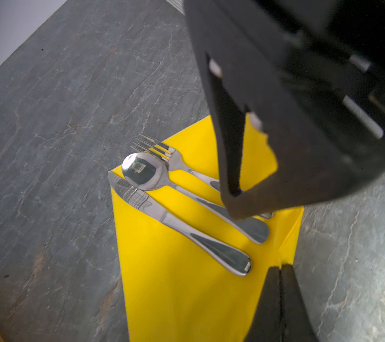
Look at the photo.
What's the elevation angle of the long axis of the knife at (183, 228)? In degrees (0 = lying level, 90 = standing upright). 0 deg
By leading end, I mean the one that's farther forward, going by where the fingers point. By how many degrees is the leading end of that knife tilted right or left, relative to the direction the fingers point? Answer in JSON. {"direction": "left", "degrees": 64}
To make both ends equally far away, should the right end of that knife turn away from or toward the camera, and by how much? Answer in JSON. {"turn": "away", "degrees": 38}
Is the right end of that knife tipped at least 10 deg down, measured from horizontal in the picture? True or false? true
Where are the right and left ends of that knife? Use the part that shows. (249, 270) and (103, 177)
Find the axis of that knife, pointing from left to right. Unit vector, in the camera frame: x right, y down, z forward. (0.69, 0.36, -0.62)
